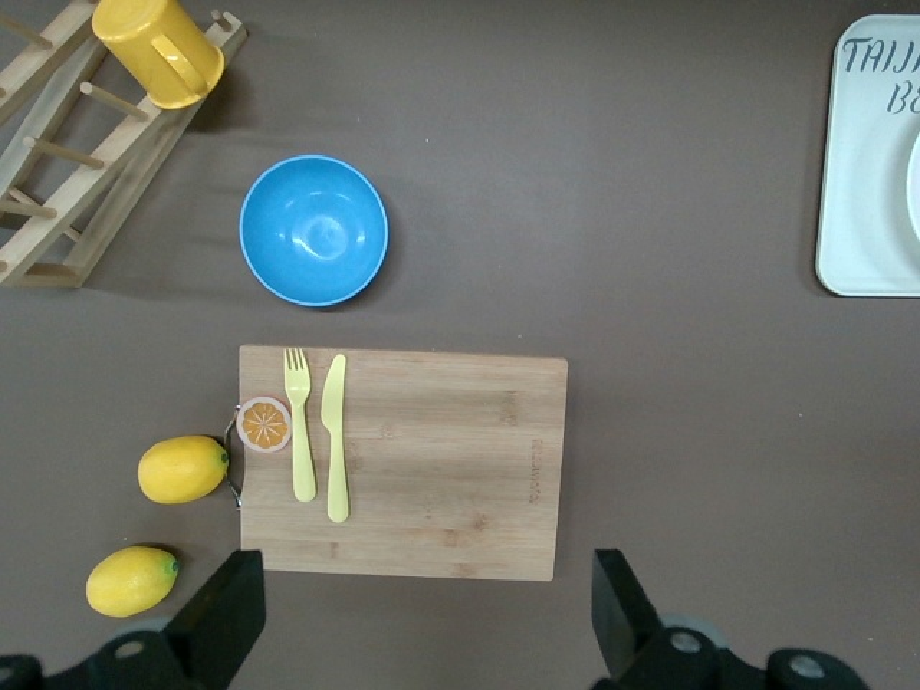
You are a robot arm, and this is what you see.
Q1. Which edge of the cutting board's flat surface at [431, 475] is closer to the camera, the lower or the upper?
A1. The upper edge.

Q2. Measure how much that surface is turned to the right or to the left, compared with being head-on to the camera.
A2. 3 deg to the left.

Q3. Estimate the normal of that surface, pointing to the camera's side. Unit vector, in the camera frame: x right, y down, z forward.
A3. [0.00, 0.10, -1.00]

